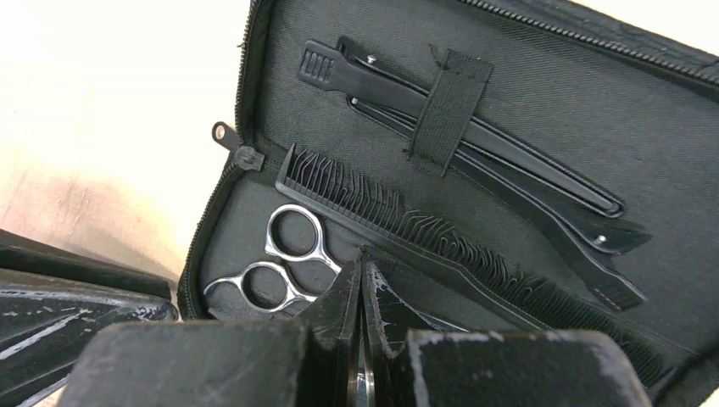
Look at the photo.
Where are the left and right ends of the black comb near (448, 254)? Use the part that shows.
(281, 164) and (665, 370)

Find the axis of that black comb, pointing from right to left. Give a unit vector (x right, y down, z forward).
[-0.87, -0.46, 0.18]

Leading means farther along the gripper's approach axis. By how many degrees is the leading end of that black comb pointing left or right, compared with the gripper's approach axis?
left by 63 degrees

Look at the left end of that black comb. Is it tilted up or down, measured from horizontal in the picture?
up

